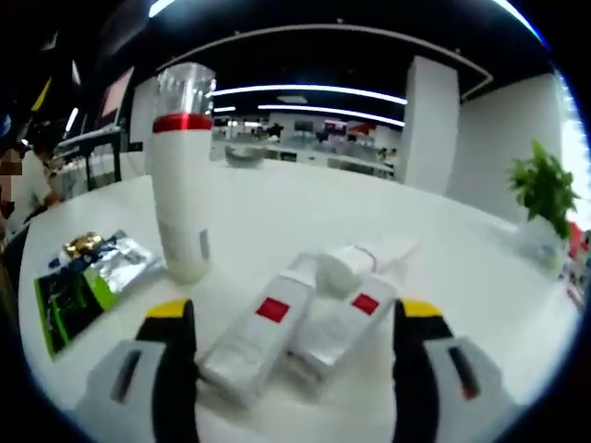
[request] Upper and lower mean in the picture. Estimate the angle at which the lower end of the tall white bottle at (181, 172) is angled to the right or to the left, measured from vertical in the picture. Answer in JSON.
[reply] {"direction": "none", "degrees": 0}
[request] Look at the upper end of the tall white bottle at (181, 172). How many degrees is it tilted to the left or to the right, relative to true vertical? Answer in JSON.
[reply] {"direction": "right", "degrees": 1}
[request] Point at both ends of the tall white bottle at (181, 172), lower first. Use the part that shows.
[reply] (193, 282) and (193, 63)
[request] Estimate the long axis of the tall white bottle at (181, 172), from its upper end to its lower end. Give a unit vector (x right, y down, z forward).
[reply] (-0.09, 0.94, 0.32)
